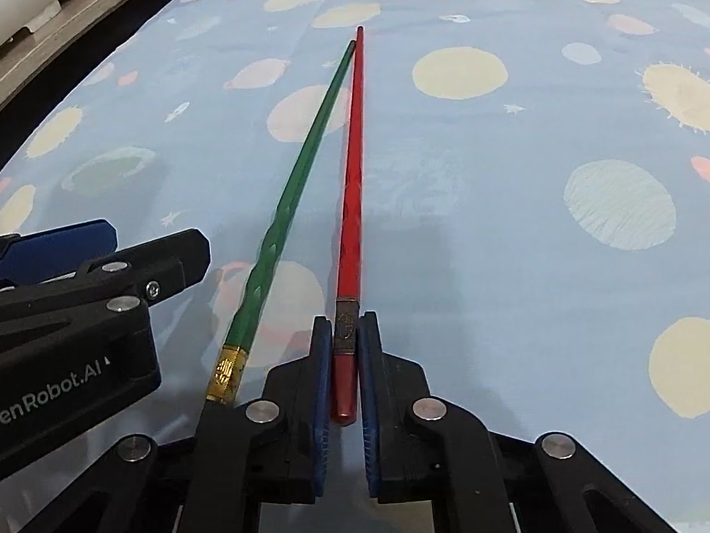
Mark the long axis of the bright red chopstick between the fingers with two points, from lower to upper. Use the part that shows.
(341, 424) and (360, 27)
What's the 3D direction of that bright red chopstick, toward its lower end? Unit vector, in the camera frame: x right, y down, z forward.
(-0.03, 0.82, -0.57)
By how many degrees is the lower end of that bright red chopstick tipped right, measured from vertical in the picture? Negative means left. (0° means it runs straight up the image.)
-3
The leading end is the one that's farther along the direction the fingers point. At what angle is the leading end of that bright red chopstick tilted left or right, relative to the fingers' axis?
Right by 3°
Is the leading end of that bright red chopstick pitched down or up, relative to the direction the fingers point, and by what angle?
Up by 35°
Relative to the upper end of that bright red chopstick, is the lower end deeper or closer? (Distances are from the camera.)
Closer
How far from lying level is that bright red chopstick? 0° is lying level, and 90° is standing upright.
2°
